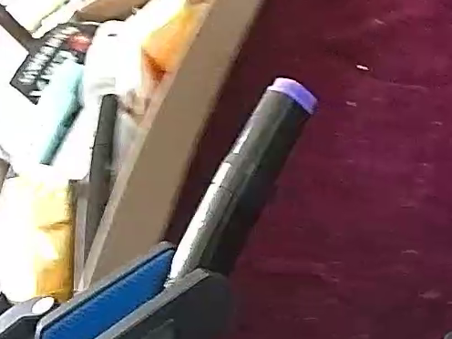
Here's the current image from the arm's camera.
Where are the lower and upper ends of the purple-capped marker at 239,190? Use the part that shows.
183,296 and 303,86
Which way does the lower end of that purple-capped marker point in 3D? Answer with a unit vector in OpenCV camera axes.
[-0.54, 0.84, -0.01]
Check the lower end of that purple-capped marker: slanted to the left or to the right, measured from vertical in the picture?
Left.
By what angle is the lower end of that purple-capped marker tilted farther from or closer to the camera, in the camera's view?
0°.
